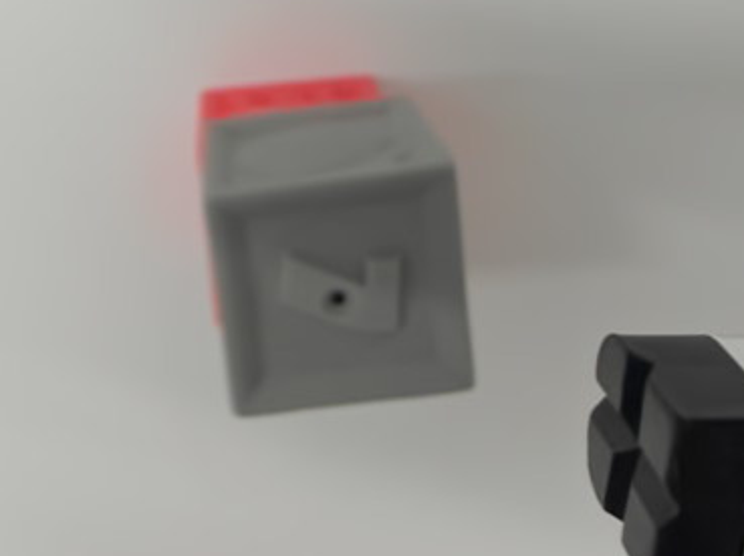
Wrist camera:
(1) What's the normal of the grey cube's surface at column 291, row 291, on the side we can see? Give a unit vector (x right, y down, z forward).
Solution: [0.12, 0.37, -0.92]
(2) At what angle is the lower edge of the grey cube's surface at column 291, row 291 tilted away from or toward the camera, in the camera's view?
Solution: 23 degrees away from the camera
